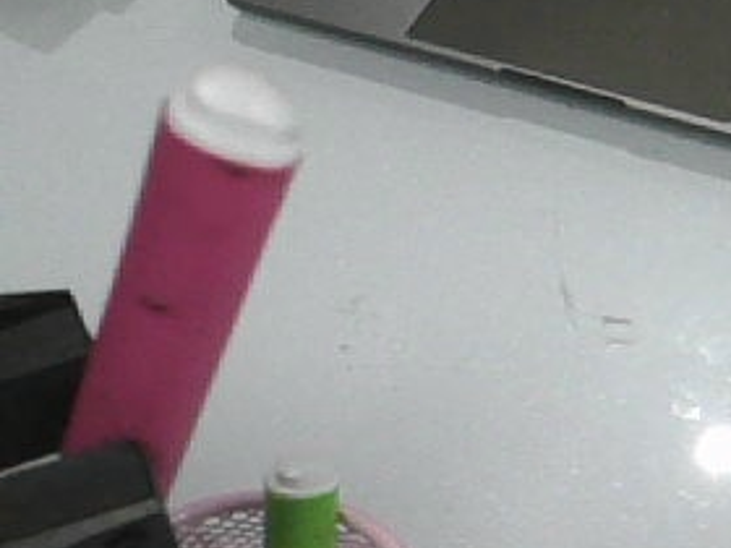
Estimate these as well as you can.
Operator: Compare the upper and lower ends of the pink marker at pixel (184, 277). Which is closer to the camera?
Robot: Upper.
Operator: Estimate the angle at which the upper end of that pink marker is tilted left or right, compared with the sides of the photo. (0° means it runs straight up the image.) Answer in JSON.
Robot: {"direction": "right", "degrees": 21}
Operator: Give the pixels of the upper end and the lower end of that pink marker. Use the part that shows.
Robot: (260, 78) and (106, 479)
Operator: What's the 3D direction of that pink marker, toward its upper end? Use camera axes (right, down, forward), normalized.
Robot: x=0.34, y=-0.71, z=-0.62
